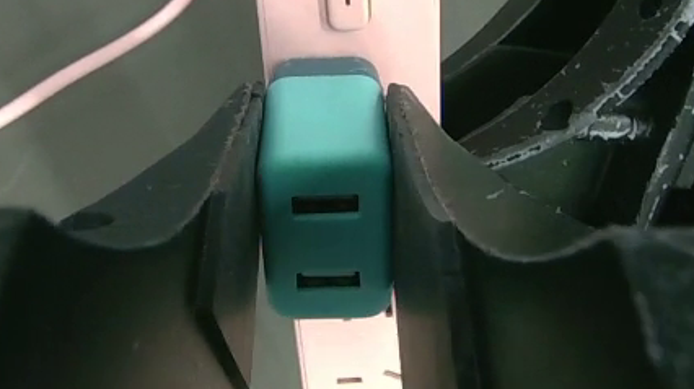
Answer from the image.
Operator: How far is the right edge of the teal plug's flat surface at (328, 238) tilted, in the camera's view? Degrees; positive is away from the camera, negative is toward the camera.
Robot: -1
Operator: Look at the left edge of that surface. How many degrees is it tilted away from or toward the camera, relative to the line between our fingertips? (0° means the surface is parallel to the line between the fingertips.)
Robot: Away from the camera by 1 degree.
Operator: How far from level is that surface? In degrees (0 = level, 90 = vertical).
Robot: 44 degrees.
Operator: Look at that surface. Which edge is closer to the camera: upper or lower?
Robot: The upper edge.
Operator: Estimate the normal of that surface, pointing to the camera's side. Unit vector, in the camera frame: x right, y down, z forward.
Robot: (0.01, 0.55, -0.83)
